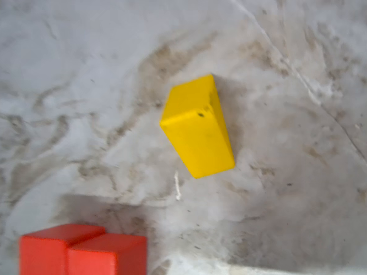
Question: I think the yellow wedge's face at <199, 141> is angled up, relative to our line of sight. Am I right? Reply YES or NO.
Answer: NO

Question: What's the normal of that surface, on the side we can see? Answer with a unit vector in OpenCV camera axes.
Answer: [-0.14, 0.57, -0.81]

